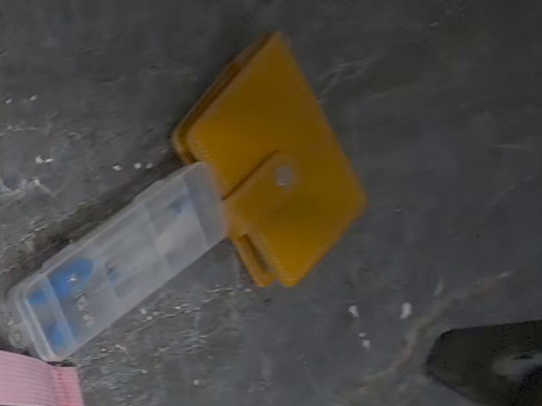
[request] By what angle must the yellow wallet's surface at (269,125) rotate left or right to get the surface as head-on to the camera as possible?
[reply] turn it left by 49°
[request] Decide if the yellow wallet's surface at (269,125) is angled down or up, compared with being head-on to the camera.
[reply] up
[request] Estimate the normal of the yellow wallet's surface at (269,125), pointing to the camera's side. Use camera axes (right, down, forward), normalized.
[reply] [0.75, -0.16, -0.64]
